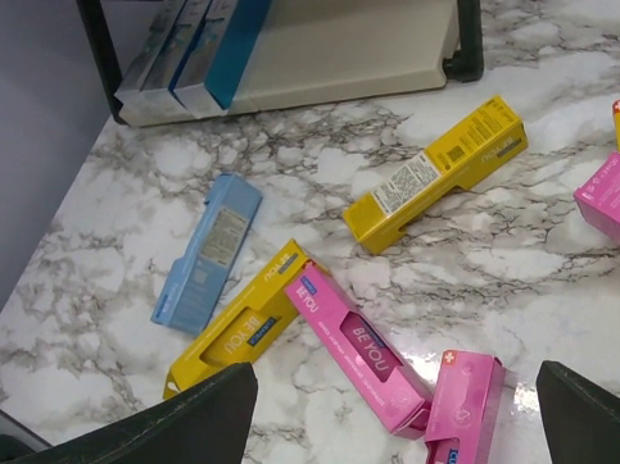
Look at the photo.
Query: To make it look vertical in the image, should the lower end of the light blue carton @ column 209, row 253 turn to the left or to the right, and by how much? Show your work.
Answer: Ends: lower column 176, row 329; upper column 242, row 178
Result: turn it to the right by 23 degrees
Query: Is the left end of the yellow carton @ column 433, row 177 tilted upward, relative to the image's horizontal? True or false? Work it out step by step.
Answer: Ends: left column 353, row 234; right column 518, row 116
Result: false
